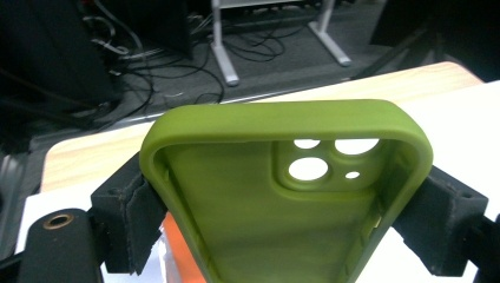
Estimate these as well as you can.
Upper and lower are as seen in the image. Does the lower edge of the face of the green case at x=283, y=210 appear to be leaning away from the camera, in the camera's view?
Yep.
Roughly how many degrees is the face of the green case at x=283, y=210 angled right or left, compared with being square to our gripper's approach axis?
2 deg left.
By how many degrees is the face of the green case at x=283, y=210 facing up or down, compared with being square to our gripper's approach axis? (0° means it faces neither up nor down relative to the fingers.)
20 deg down.
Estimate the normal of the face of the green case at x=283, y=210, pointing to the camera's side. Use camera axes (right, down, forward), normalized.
x=-0.03, y=0.61, z=-0.79
